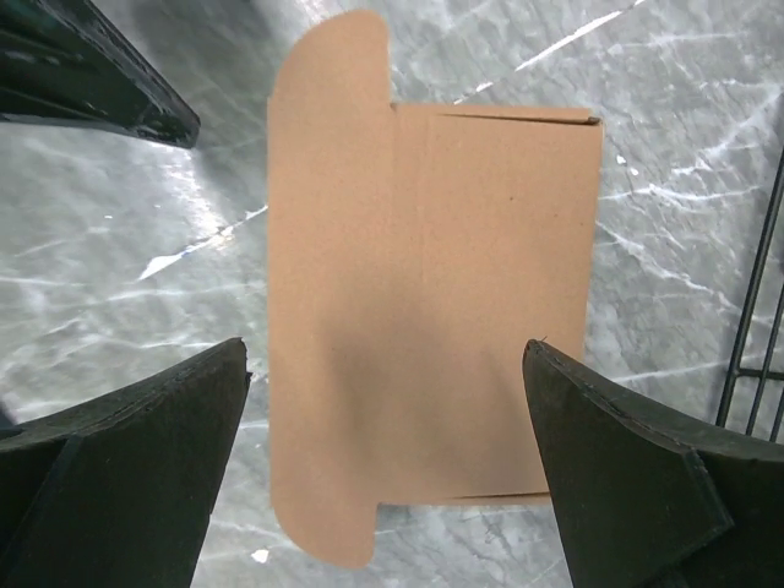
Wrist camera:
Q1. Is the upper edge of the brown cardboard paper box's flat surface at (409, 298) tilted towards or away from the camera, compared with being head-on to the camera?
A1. Towards.

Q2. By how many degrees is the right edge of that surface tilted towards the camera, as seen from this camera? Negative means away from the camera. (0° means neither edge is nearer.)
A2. -6

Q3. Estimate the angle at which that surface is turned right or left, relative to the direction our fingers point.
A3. 7 degrees right.

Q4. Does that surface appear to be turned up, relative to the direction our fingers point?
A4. Yes.

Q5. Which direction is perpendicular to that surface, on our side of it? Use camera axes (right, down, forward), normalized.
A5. x=0.06, y=0.16, z=-0.99

